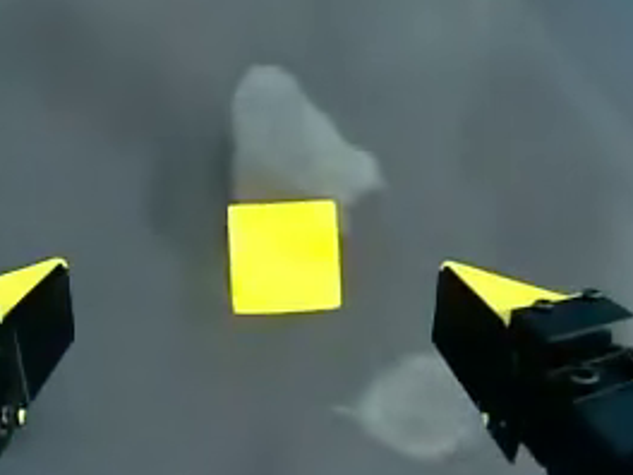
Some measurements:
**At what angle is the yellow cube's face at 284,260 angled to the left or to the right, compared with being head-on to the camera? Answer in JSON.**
{"direction": "right", "degrees": 1}

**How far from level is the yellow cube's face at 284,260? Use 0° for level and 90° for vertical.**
7°.

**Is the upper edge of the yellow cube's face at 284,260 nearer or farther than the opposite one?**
Nearer.

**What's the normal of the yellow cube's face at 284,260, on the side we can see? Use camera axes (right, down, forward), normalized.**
[0.08, 0.14, -0.99]

